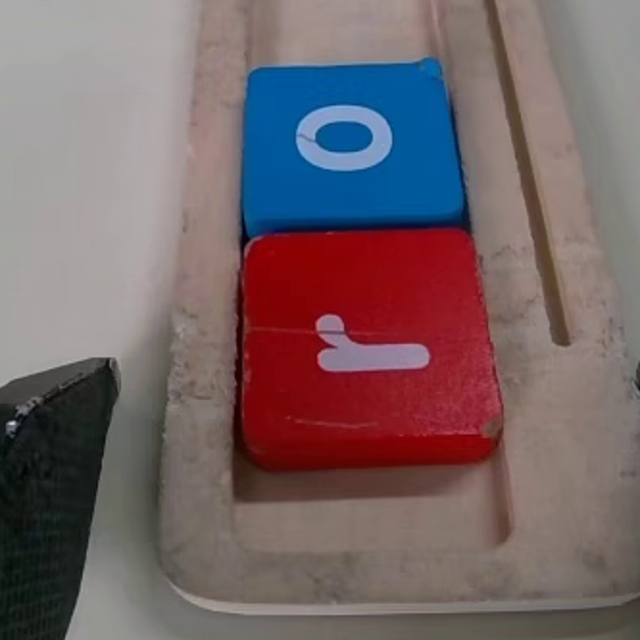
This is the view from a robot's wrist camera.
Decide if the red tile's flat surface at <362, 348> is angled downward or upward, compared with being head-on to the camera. Upward
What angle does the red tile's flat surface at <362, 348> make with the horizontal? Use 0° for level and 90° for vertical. 3°
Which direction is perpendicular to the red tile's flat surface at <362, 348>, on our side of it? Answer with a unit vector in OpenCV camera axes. (0.00, -0.51, -0.86)
